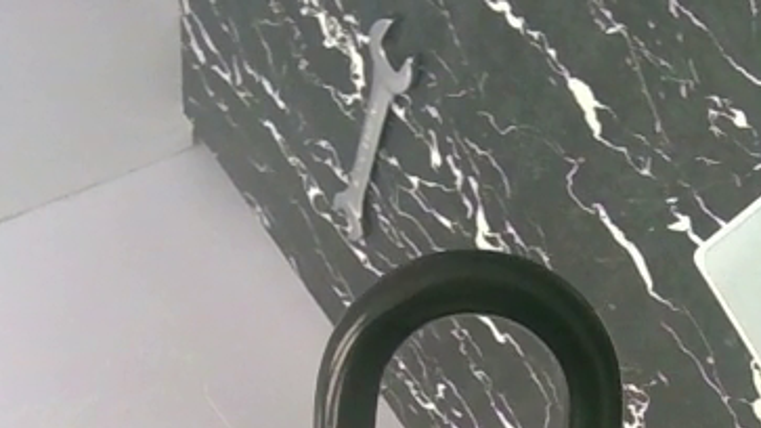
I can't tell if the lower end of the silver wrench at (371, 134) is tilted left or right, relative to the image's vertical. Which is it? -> Left.
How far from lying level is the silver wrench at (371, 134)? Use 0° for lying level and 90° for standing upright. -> 0°.
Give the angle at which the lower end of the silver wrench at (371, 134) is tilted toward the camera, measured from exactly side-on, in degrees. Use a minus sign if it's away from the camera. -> -51
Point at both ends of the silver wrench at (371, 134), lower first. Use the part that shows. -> (342, 237) and (402, 23)
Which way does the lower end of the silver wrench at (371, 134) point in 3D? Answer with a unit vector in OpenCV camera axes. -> (-0.20, 0.55, 0.81)
